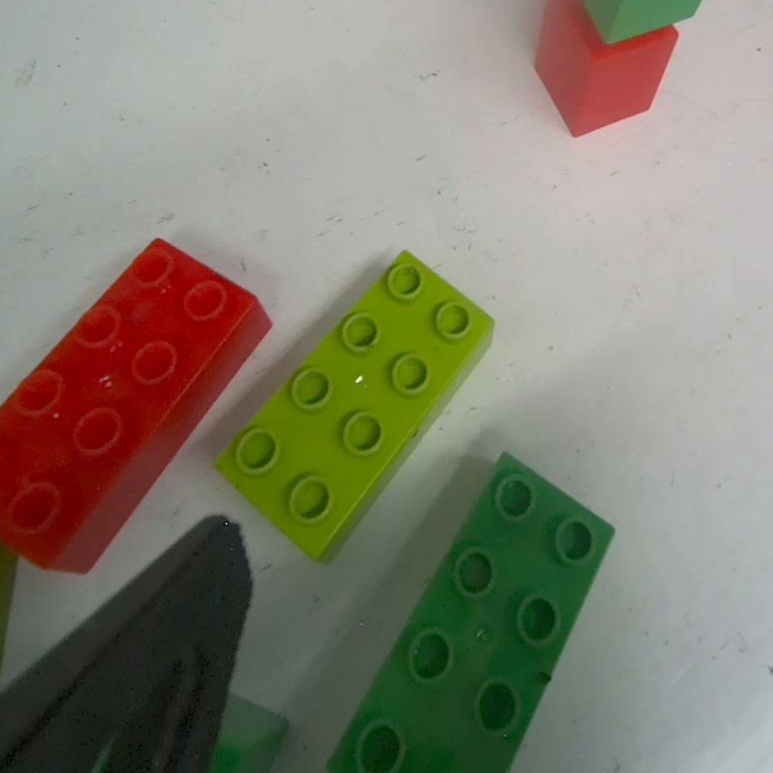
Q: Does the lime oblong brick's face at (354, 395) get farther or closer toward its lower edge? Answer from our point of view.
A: Closer.
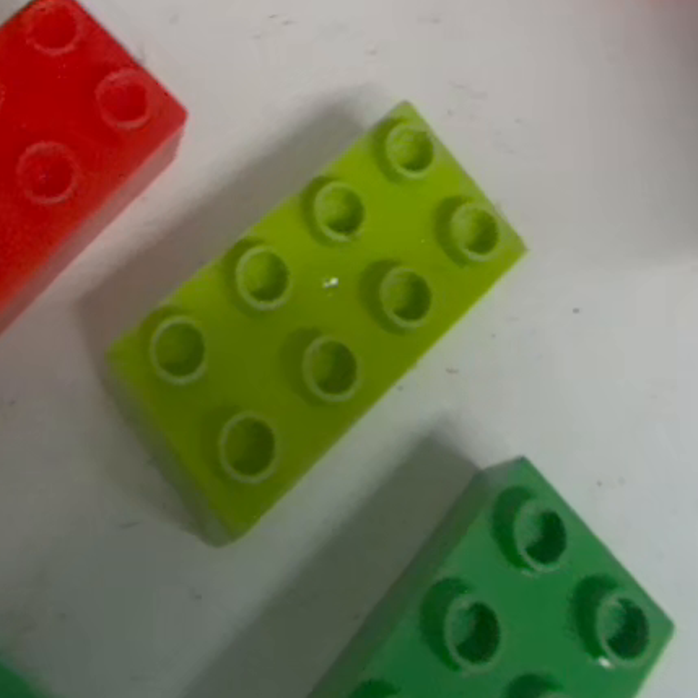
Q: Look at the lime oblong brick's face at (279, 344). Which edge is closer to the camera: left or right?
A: The left edge.
